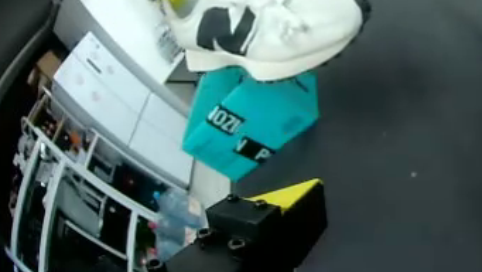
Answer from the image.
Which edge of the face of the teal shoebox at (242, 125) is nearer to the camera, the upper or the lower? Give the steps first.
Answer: Normal (right, down, forward): (-0.09, 0.74, -0.67)
Result: the upper edge
